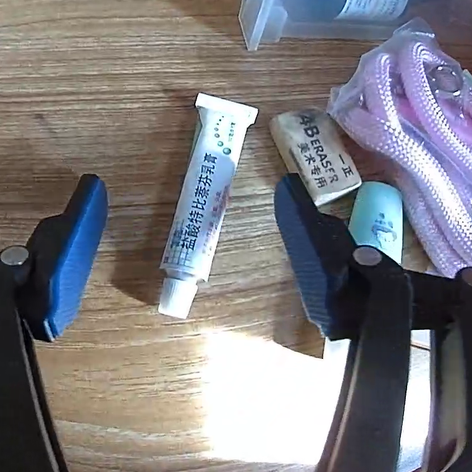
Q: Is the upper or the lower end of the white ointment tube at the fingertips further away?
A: the upper end
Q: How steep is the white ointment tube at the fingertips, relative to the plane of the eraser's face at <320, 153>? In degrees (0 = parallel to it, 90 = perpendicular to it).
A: 3 degrees
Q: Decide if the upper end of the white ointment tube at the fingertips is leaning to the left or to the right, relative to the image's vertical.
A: to the right
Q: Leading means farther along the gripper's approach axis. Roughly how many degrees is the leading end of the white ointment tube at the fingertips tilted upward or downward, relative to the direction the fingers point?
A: 39 degrees upward
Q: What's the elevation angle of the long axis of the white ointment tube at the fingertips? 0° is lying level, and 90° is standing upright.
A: 2 degrees
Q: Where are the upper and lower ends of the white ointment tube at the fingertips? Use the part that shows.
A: <229, 100> and <172, 316>
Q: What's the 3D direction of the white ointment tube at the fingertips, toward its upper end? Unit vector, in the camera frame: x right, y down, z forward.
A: [0.20, -0.95, 0.25]
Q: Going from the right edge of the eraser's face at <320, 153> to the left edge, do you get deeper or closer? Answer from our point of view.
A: closer
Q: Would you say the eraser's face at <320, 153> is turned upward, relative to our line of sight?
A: yes
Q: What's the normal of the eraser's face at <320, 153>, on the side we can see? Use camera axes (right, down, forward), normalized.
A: [0.21, -0.26, -0.94]
